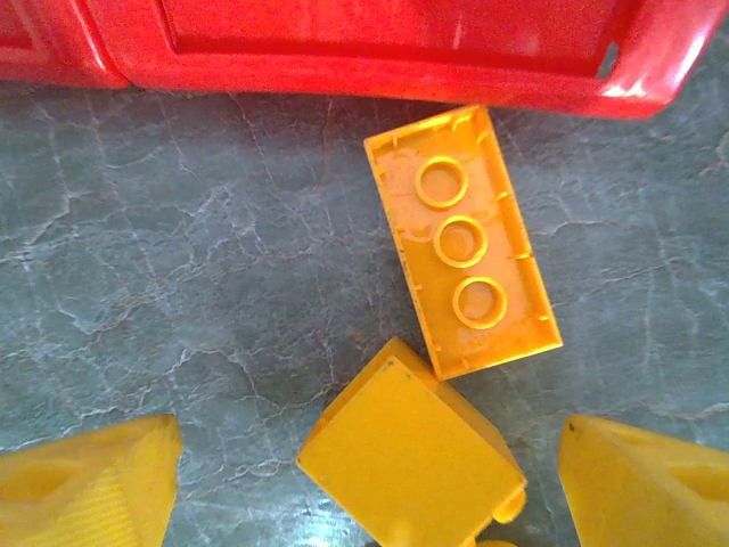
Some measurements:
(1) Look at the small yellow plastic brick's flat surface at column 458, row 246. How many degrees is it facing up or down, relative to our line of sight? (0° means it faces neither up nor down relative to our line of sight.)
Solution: 5° up
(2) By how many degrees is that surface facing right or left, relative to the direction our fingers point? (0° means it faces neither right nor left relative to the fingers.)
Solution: 4° left
